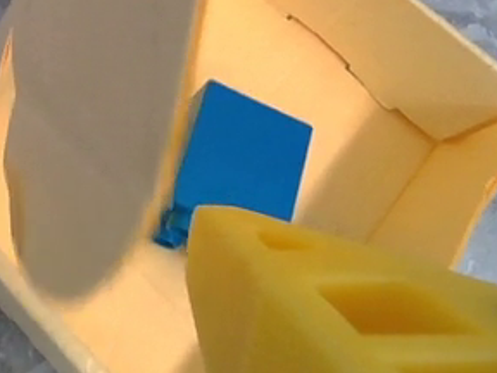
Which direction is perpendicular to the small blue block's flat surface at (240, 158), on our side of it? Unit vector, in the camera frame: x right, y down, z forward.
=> (0.42, -0.25, -0.87)
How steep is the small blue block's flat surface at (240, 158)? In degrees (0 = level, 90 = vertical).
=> 2°
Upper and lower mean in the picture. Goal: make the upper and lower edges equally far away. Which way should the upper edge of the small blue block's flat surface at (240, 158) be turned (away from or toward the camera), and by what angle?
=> Turn it toward the camera by 18°
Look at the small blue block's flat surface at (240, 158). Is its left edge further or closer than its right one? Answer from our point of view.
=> Closer
